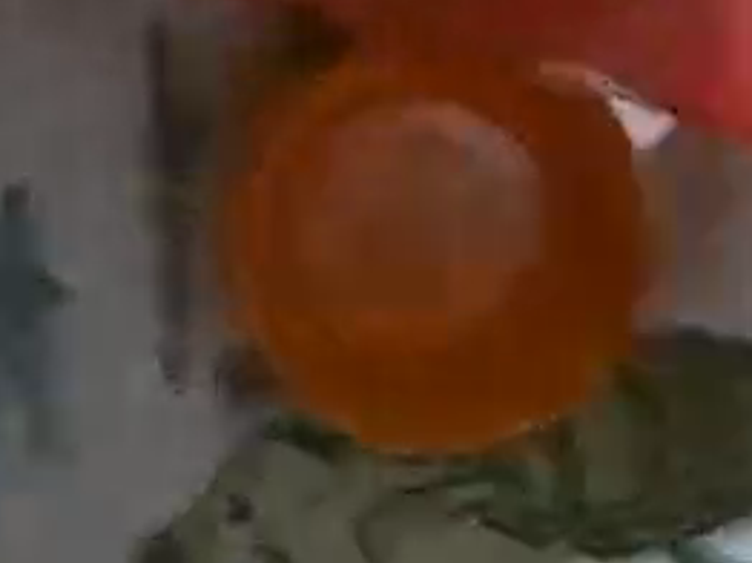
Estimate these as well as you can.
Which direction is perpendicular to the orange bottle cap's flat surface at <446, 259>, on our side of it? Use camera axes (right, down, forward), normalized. (0.06, 0.26, -0.96)
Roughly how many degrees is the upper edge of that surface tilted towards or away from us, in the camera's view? 14 degrees towards us.
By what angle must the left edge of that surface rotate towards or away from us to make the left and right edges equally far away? Turn it 6 degrees away from us.
